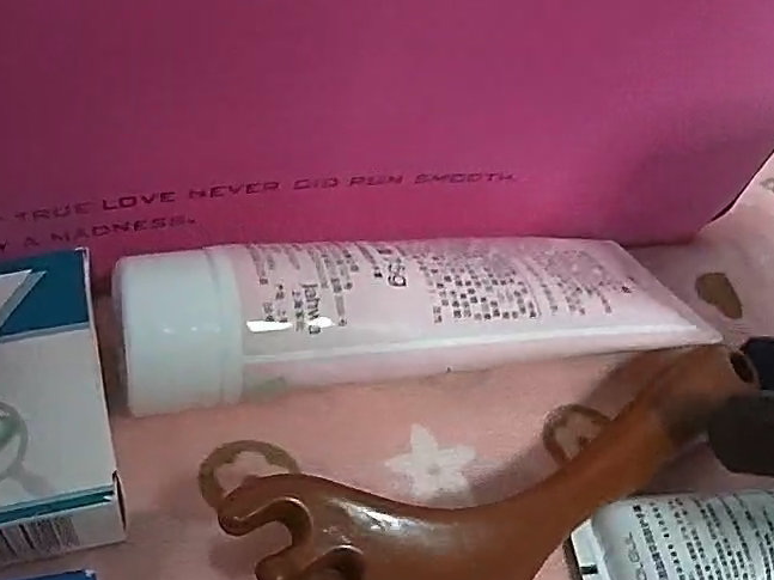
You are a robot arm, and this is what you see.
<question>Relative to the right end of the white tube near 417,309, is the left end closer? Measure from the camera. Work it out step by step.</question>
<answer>Ends: left 118,339; right 718,297
Axis, right to left (right, down, forward): (-0.89, 0.05, -0.46)
Result: Yes</answer>
